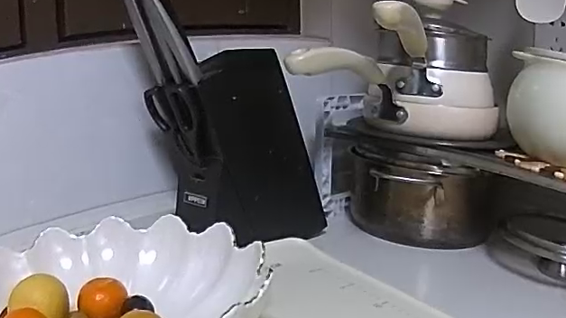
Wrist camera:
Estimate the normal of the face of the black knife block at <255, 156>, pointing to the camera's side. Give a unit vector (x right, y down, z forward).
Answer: x=0.64, y=0.15, z=-0.76
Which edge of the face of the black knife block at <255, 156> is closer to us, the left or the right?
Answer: left
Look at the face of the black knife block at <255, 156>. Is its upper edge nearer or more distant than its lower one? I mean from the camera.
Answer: nearer
